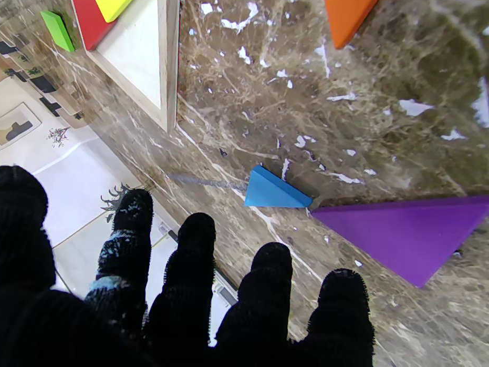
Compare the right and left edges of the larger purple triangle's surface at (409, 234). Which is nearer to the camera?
Right
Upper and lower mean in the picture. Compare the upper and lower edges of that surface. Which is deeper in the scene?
Lower
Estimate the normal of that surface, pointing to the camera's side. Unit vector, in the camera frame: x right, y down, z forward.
[-0.69, 0.49, -0.53]
